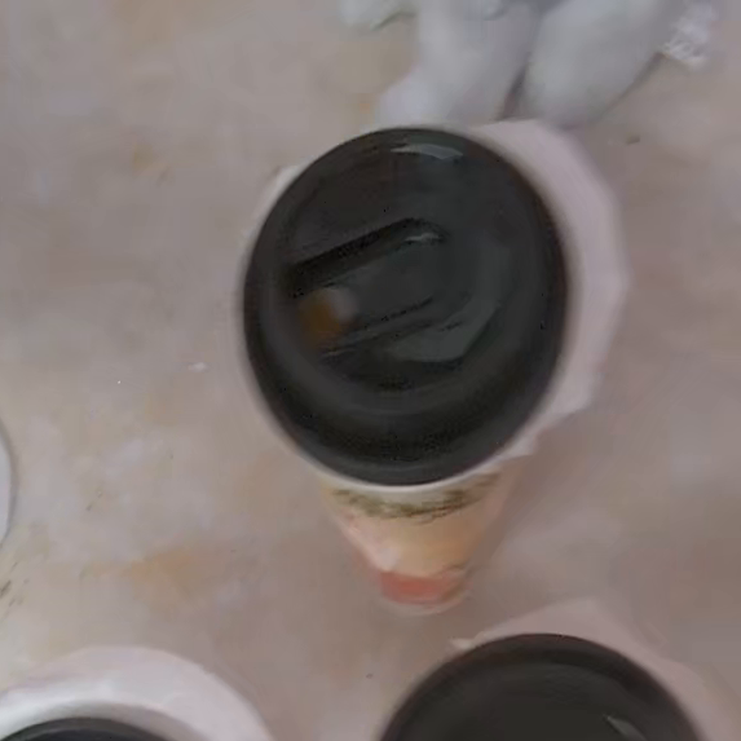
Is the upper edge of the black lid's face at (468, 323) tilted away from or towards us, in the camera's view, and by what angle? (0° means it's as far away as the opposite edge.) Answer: 28 degrees away.
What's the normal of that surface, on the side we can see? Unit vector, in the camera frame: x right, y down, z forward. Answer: (-0.09, -0.43, -0.90)
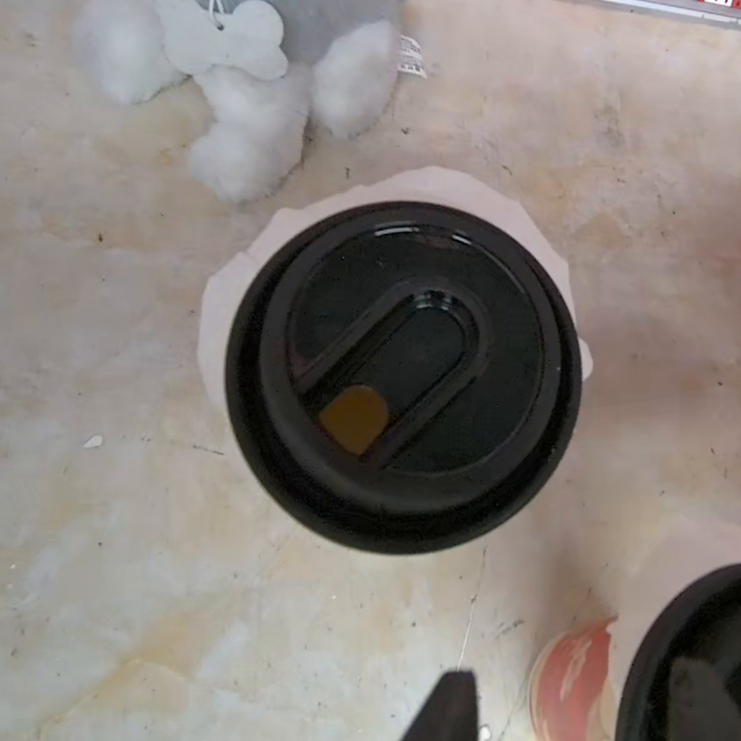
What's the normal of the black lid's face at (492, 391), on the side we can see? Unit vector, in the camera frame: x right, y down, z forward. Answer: (0.01, -0.29, -0.96)
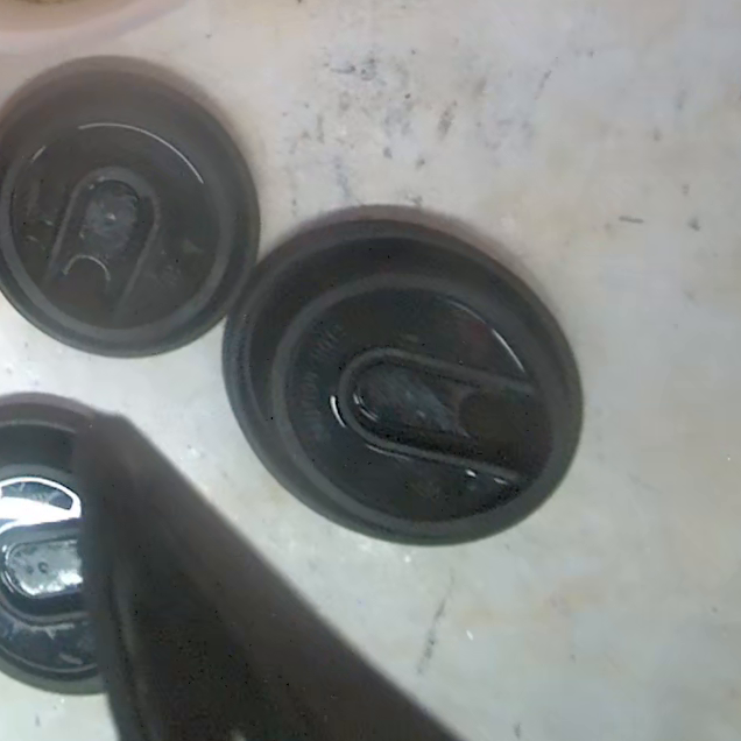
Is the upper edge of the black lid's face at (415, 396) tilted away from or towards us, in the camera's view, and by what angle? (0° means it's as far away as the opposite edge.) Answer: 20 degrees towards.
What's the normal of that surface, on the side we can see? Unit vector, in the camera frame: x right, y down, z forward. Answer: (0.26, 0.31, -0.91)
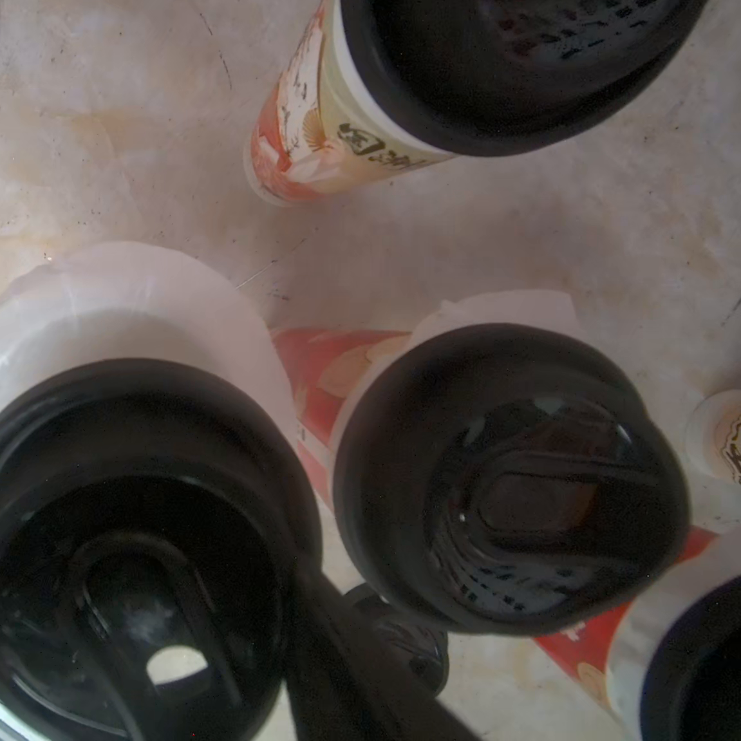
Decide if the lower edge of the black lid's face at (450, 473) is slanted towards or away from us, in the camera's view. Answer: Away.
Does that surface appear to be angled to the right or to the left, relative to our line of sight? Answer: Right.
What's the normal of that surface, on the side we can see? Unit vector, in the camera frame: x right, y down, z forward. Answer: (0.46, 0.17, -0.87)
